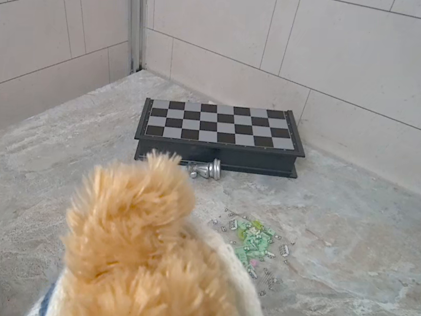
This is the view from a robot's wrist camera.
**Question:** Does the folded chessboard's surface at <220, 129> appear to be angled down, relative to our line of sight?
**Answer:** Nope.

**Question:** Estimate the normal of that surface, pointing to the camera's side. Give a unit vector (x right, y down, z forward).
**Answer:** (0.13, -0.80, -0.58)

